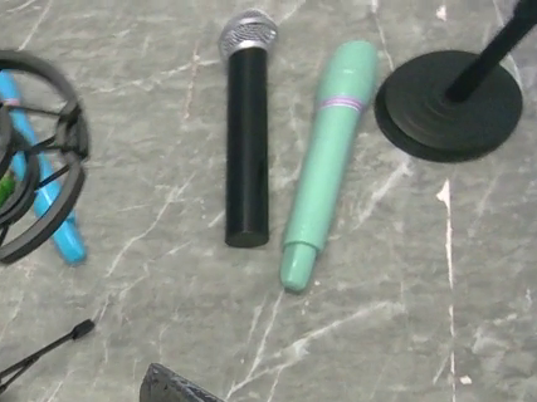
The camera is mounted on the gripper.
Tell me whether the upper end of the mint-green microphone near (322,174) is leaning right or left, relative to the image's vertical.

Right

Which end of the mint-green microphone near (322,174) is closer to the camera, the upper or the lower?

Lower

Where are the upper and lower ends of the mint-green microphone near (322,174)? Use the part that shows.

(358,42) and (290,291)

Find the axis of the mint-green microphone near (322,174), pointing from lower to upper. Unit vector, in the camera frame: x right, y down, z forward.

x=0.20, y=-0.87, z=0.44

